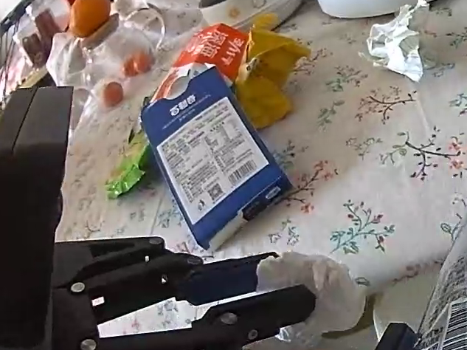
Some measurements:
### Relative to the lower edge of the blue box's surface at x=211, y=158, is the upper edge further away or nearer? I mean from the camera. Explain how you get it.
Normal (right, down, forward): [-0.37, -0.47, -0.80]
Result: further away

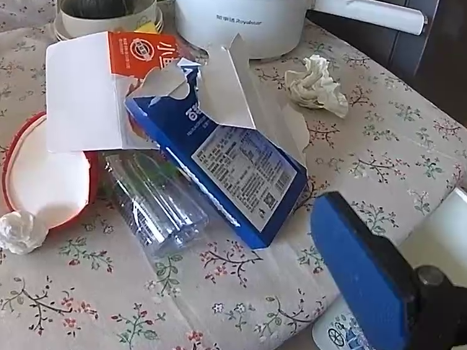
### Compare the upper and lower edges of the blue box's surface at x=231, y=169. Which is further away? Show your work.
Normal (right, down, forward): [0.57, -0.25, -0.78]
Result: upper

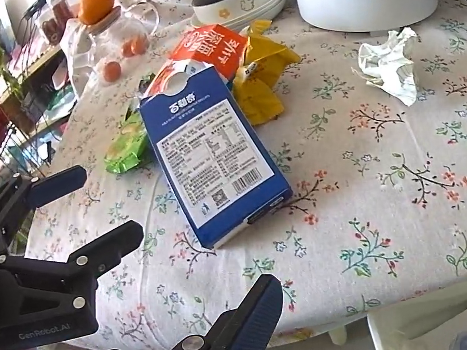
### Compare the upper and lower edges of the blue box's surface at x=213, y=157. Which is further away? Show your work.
Normal (right, down, forward): [-0.24, -0.33, -0.91]
Result: upper

